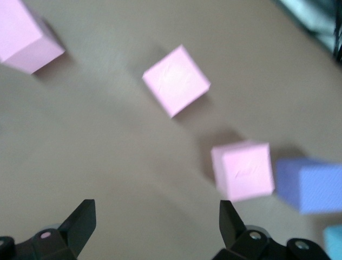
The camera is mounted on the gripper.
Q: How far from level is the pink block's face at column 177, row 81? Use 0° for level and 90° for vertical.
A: 3 degrees
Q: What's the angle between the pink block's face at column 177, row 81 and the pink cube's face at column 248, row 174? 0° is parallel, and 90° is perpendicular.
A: 3 degrees
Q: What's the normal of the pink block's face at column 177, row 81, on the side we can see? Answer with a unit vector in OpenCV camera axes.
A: (0.00, 0.07, -1.00)
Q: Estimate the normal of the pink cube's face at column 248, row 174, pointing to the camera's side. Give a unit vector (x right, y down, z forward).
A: (0.05, 0.04, -1.00)
